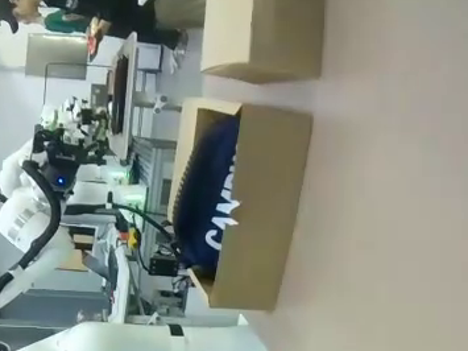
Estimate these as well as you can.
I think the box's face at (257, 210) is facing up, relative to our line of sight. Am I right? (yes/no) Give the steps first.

Normal (right, down, forward): (0.31, 0.19, -0.93)
Result: No

